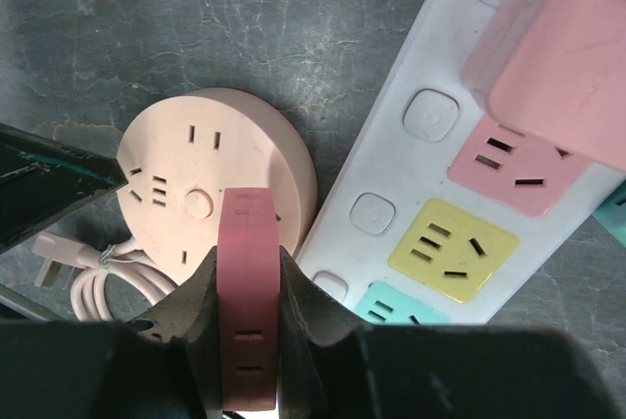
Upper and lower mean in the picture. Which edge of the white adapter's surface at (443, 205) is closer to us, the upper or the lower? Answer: upper
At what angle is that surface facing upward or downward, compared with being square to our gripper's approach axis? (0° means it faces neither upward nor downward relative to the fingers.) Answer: up by 27 deg
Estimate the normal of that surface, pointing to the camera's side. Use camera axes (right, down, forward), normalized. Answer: (-0.25, 0.37, -0.89)
